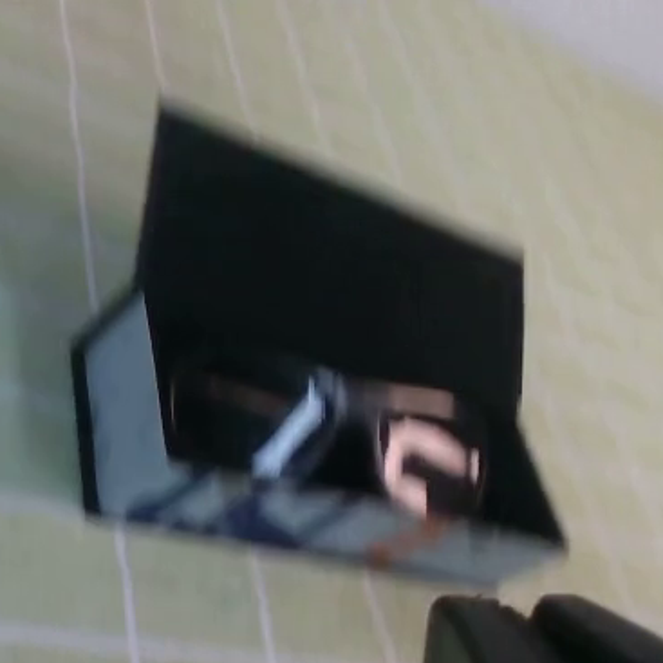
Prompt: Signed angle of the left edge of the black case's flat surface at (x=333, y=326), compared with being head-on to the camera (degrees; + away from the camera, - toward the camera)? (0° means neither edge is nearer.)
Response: -41

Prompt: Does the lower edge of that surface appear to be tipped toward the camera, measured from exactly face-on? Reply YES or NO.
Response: YES

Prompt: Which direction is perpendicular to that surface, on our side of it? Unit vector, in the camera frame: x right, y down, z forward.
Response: x=0.63, y=-0.24, z=-0.73

